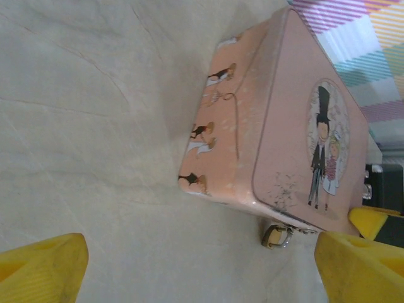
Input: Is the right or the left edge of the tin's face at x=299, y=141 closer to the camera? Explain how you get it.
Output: Normal (right, down, forward): (0.66, -0.02, -0.75)
Result: Left.
